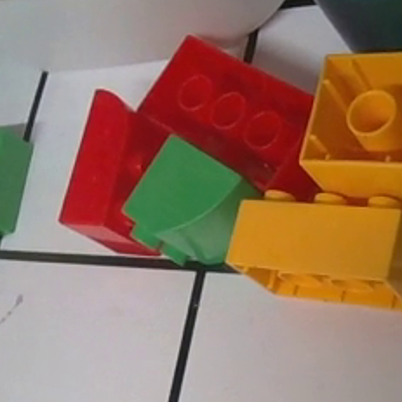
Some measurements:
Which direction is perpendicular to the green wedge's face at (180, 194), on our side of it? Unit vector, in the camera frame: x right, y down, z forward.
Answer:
x=-0.52, y=-0.34, z=-0.78
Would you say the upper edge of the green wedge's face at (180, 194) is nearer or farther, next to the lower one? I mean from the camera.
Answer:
Farther.
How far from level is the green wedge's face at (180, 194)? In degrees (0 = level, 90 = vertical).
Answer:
3°.
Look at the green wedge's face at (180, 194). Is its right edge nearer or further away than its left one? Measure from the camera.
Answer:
Nearer.
